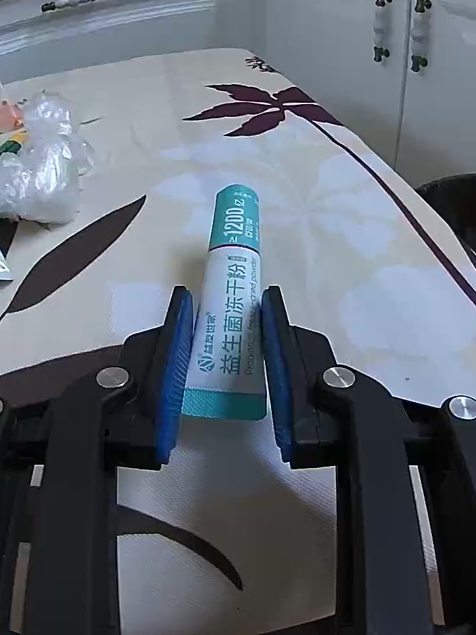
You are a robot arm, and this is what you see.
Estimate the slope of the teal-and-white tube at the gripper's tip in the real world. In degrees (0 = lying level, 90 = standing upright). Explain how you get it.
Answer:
Ends: upper (238, 185); lower (221, 418)
Axis, lower to upper (right, down, forward): (0.05, -0.86, 0.51)
Up: (-0.05, -0.65, -0.76)
Result: 10°
